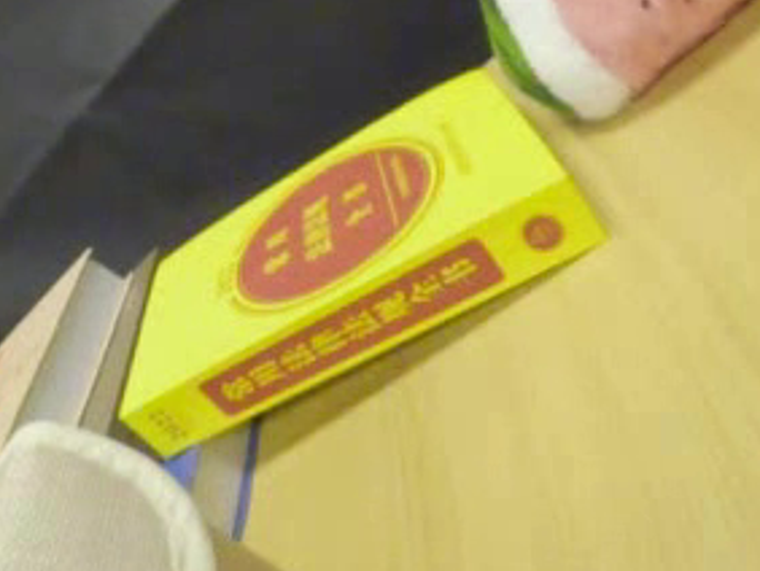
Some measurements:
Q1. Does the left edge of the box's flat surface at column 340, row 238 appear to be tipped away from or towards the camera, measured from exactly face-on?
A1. Away from the camera

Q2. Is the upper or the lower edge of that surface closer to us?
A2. The lower edge

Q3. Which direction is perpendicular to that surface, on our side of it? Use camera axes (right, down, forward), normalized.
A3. [-0.55, -0.67, -0.50]

